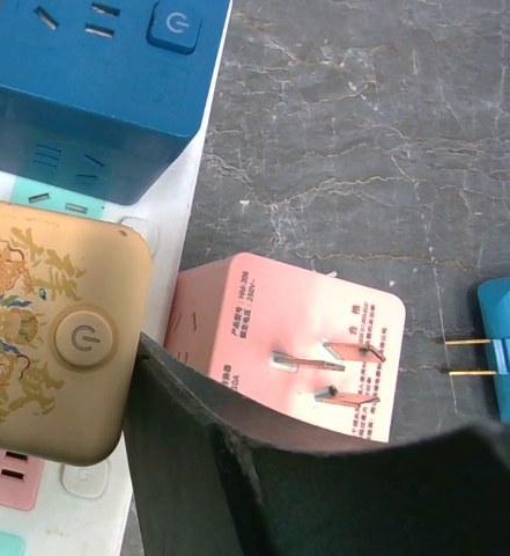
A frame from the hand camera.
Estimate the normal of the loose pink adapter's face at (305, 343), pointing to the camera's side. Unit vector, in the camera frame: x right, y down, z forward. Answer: x=0.49, y=-0.14, z=-0.86
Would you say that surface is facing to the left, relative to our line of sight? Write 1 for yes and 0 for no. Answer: 0
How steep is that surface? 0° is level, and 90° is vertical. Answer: 2 degrees.
